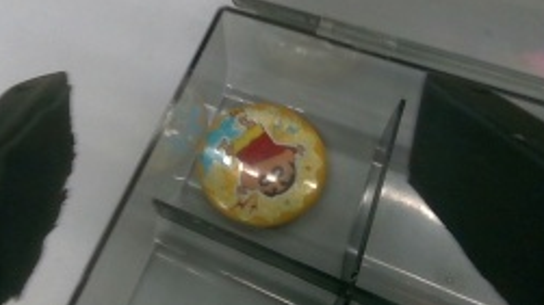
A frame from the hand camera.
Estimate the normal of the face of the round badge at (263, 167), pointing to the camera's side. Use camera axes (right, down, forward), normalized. x=0.06, y=-0.38, z=-0.92
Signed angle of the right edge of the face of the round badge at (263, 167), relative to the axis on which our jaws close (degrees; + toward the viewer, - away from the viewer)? 5
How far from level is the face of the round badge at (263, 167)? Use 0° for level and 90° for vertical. 3 degrees
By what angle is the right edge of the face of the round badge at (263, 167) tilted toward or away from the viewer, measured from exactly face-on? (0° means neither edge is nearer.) away from the viewer by 3 degrees
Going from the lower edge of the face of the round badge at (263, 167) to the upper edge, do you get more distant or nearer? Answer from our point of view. more distant
